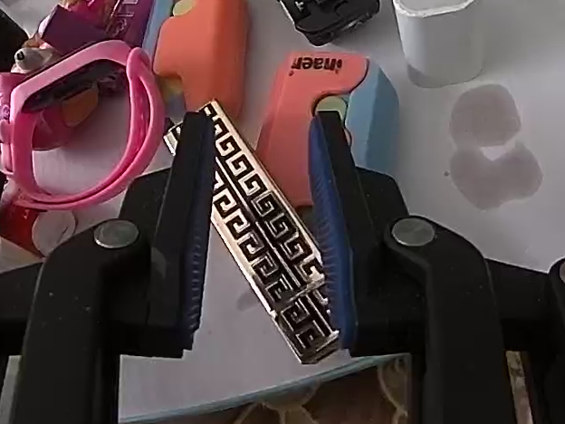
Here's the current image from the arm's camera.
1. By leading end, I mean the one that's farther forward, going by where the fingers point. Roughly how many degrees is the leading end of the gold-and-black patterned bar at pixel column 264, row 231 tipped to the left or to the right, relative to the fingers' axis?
Left by 23°.
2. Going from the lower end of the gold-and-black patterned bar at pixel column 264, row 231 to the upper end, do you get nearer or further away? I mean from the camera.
Further away.
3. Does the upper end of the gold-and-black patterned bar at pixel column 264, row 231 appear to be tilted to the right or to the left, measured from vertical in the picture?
Left.
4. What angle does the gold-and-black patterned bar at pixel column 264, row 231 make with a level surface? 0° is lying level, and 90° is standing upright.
0°.
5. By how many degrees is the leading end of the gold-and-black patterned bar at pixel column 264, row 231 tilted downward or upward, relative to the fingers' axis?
Up by 27°.
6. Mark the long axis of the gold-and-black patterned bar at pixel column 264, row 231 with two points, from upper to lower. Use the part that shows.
column 209, row 102 and column 323, row 358
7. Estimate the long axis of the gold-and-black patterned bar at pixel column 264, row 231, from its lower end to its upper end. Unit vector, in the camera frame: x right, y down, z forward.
[-0.39, -0.85, 0.37]
